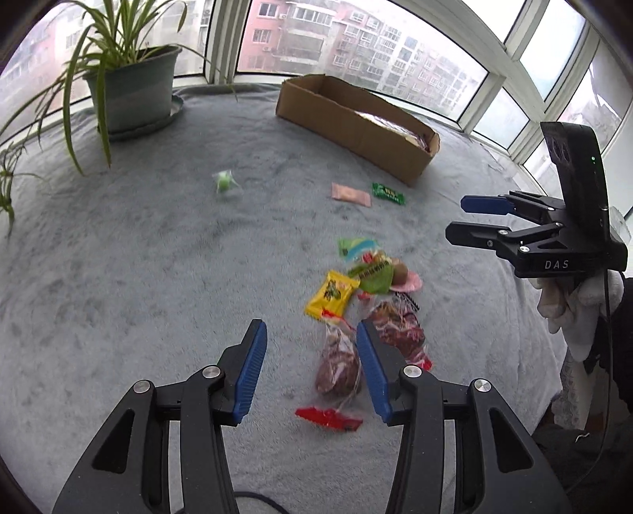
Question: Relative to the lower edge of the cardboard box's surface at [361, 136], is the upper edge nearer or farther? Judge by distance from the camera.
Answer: Nearer.

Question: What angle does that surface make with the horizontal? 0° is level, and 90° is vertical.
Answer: 85°.

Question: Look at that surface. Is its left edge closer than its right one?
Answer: No.

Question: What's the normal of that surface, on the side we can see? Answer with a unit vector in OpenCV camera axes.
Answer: x=-0.47, y=0.70, z=-0.54

